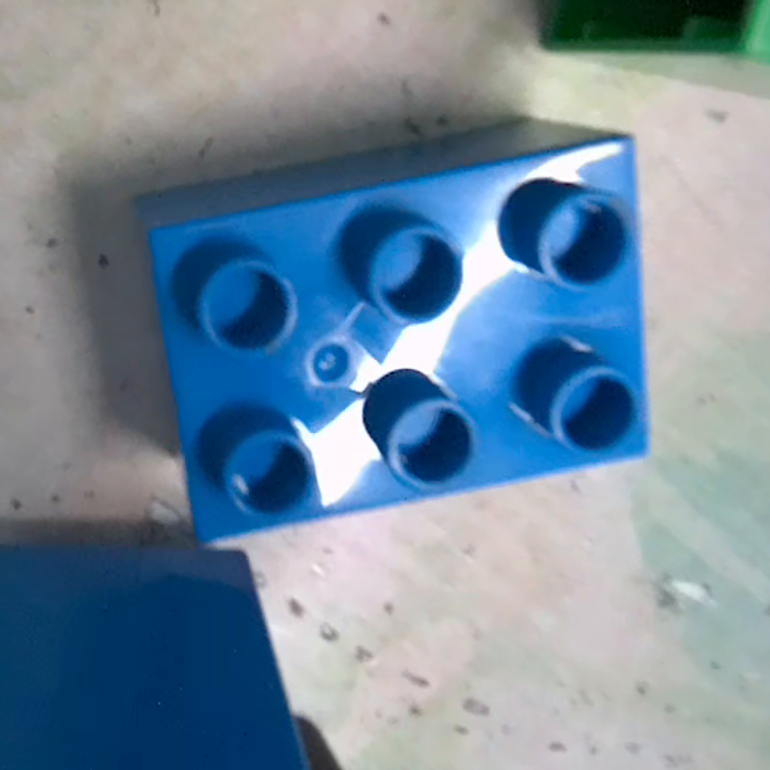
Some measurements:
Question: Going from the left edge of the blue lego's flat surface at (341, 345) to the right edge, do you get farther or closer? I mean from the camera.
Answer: Farther

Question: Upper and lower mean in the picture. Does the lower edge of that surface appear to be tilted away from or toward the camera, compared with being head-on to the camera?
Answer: Away from the camera

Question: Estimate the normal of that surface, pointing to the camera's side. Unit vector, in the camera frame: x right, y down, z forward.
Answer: x=0.33, y=0.36, z=-0.87

